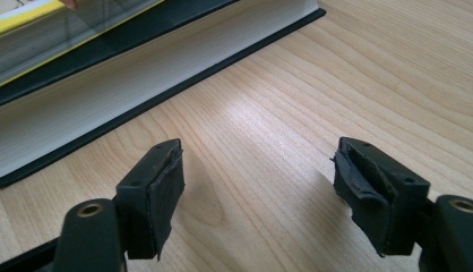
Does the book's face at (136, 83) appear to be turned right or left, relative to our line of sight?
Right.
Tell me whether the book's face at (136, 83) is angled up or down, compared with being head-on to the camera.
Down.
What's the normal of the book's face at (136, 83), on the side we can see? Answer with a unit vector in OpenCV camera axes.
(0.58, 0.61, -0.53)
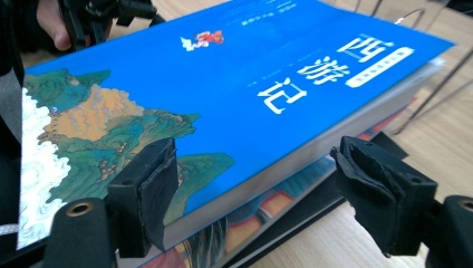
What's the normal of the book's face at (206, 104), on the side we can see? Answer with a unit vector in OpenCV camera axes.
(-0.05, -0.63, -0.78)
